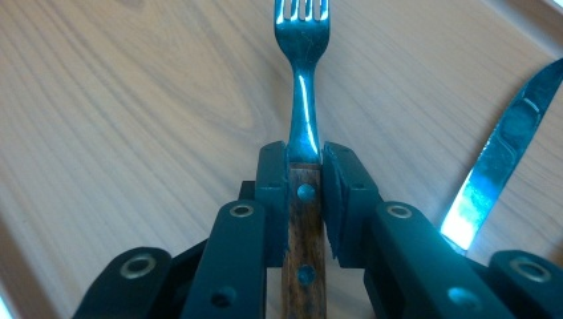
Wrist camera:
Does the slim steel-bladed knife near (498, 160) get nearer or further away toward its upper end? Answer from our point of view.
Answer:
further away
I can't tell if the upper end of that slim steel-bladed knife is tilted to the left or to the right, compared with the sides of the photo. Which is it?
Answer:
right
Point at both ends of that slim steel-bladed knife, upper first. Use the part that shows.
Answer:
(557, 58) and (450, 245)
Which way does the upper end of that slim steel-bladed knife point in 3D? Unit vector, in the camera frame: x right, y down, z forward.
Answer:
(0.58, -0.80, 0.17)
